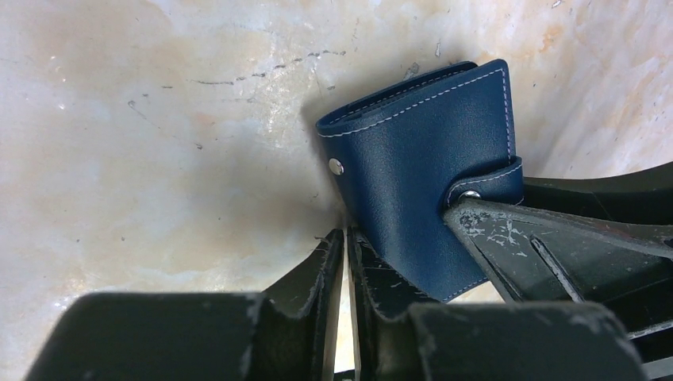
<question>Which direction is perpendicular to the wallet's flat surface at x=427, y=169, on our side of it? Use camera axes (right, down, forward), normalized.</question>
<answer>x=0.35, y=0.38, z=-0.86</answer>
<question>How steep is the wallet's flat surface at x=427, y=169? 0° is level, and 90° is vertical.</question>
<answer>9 degrees</answer>
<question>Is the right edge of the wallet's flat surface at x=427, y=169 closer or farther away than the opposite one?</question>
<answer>farther away</answer>
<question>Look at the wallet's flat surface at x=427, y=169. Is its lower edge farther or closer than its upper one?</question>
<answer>farther</answer>
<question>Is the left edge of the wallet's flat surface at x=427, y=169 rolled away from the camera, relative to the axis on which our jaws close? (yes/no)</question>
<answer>no</answer>
